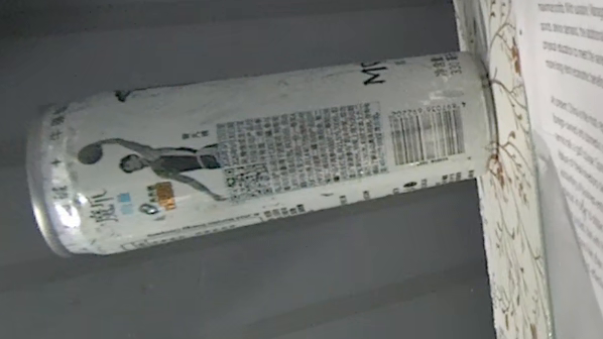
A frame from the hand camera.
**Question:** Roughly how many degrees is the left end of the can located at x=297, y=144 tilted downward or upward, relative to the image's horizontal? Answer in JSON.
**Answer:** {"direction": "down", "degrees": 10}

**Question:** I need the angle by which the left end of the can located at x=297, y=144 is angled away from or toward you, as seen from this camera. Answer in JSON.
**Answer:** {"direction": "away", "degrees": 3}

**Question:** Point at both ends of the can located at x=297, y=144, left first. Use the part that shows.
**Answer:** x=30, y=193 and x=492, y=109

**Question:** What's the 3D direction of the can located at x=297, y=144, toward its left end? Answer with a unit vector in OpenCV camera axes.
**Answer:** x=-0.98, y=0.18, z=0.05

